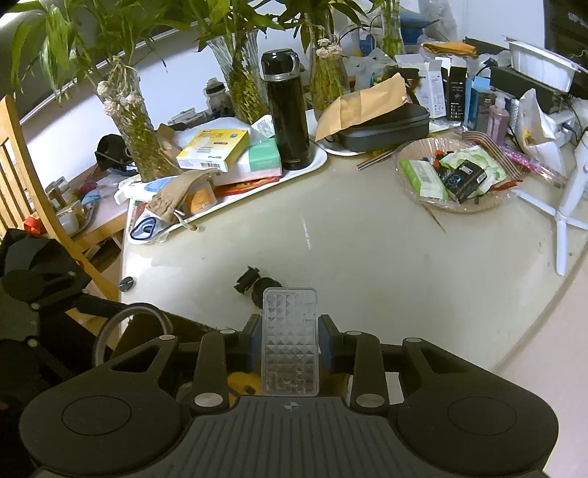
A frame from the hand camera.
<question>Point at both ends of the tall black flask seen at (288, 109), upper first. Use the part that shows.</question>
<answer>(275, 49) and (299, 169)</answer>
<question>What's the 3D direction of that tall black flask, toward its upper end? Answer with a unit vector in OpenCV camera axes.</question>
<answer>x=-0.16, y=-0.70, z=-0.70</answer>
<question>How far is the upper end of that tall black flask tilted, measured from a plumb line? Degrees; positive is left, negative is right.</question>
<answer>0</answer>
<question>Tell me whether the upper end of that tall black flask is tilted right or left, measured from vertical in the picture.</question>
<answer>Left</answer>
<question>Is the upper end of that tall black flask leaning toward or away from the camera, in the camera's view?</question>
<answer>Toward</answer>
